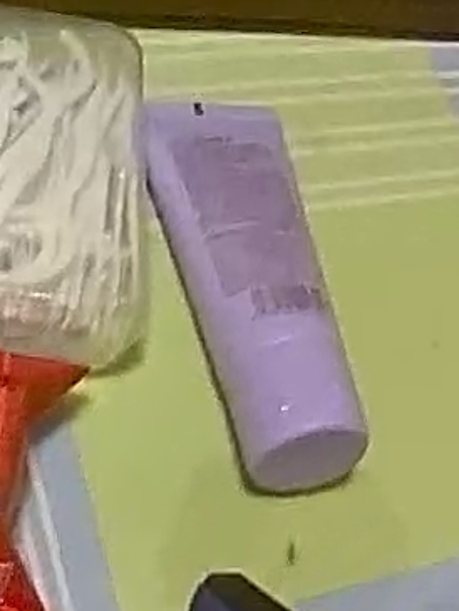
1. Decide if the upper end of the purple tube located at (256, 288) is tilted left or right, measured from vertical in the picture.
Left
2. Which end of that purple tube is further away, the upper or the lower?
Upper
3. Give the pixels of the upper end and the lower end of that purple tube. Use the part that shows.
(189, 87) and (316, 490)
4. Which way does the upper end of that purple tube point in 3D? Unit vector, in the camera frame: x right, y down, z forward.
x=-0.23, y=-0.76, z=0.60
